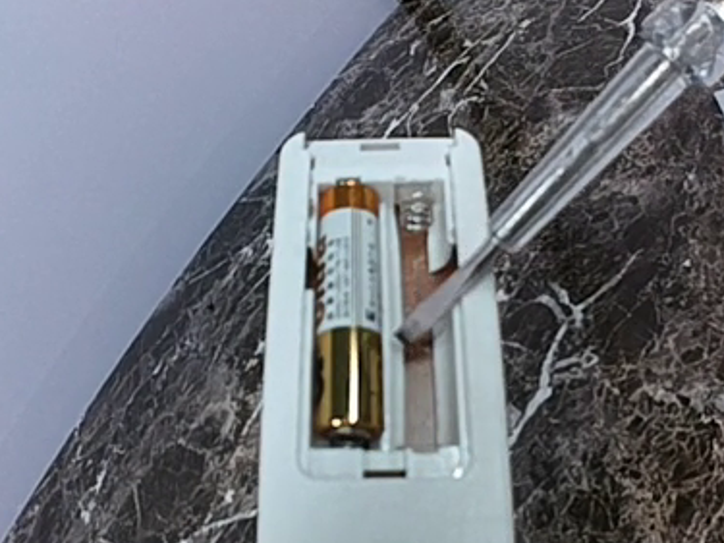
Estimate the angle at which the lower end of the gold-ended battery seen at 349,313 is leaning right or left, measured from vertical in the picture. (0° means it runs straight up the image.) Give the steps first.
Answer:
Ends: lower 353,445; upper 345,180
Result: 2 degrees right
